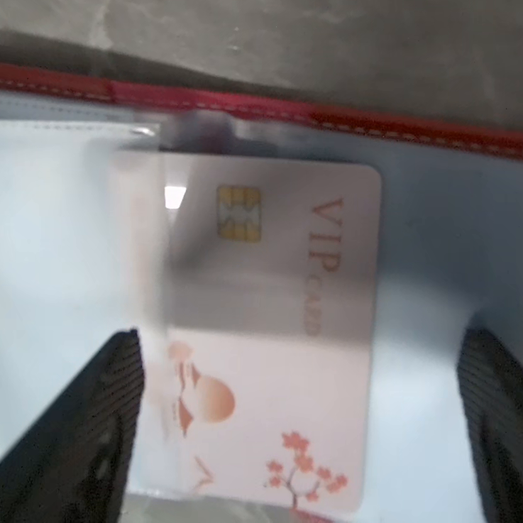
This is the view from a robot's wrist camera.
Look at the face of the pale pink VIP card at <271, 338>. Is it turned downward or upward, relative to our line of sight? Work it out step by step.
Normal (right, down, forward): (-0.21, 0.54, -0.82)
Result: Downward
